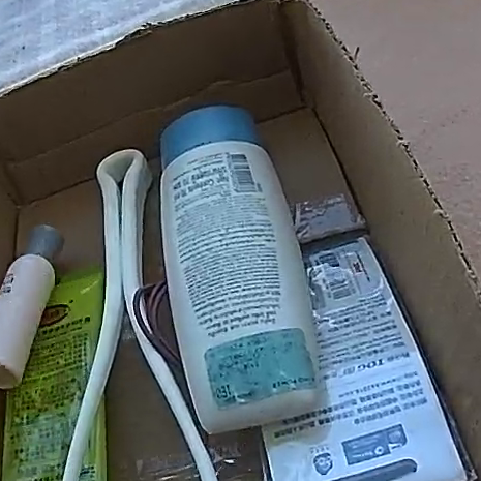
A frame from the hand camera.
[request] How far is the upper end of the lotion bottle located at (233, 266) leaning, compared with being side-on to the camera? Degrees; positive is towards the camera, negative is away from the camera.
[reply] -42
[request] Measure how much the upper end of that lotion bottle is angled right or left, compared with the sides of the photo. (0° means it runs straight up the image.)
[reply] 10° left.
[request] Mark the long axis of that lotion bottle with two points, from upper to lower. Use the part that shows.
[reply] (204, 107) and (259, 426)
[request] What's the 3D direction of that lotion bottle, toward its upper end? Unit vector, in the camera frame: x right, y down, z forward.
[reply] x=-0.14, y=-0.74, z=0.66
